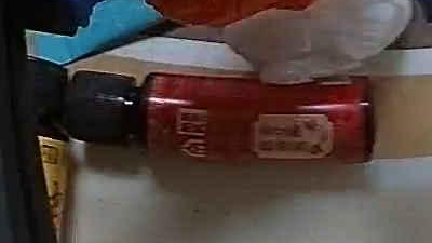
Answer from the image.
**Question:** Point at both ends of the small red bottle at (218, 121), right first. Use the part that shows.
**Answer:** (373, 120) and (65, 103)

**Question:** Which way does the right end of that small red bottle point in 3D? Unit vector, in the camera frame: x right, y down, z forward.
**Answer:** x=0.99, y=0.05, z=-0.14

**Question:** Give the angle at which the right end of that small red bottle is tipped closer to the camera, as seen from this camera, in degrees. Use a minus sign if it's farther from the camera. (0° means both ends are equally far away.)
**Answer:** 8

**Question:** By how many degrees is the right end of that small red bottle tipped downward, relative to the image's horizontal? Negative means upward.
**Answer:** 3

